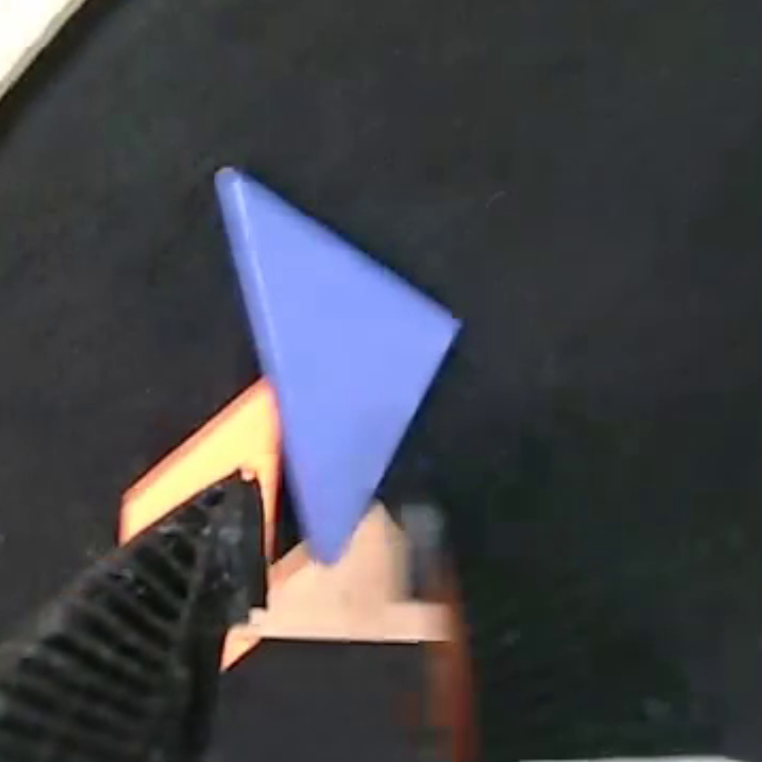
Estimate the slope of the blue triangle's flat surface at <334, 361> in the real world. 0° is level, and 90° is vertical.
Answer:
15°
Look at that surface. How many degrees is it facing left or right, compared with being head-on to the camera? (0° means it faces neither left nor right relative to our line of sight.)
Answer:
right by 21°
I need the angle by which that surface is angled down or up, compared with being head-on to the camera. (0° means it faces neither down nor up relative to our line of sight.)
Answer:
down by 7°
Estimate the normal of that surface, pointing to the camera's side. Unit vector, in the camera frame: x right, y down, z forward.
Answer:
(0.41, 0.13, -0.91)
